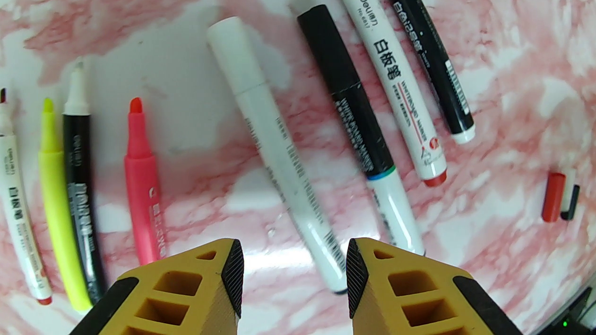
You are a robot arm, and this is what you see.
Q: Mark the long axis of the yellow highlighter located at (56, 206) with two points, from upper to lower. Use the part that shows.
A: (50, 98) and (82, 310)
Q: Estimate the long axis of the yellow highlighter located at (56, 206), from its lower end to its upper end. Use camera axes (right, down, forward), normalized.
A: (0.00, -0.99, -0.16)
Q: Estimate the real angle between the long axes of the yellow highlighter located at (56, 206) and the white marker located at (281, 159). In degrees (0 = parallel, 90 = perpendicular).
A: 24 degrees
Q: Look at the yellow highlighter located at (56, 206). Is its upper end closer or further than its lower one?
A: Closer
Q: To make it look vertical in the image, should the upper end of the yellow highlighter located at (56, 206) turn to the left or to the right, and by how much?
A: Turn it 9 degrees right
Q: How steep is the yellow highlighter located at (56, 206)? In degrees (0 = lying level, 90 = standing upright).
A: 3 degrees
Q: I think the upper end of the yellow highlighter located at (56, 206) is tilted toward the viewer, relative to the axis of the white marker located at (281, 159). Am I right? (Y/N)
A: Y
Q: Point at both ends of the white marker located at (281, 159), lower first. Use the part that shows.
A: (346, 291) and (220, 21)
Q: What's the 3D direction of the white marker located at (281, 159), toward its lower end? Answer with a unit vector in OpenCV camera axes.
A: (0.41, 0.88, 0.23)
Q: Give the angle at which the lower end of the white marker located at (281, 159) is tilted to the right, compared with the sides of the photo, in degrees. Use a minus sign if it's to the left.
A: 25
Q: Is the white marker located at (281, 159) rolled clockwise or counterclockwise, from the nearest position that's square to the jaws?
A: CCW
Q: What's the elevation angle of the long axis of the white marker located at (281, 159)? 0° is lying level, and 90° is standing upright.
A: 2 degrees
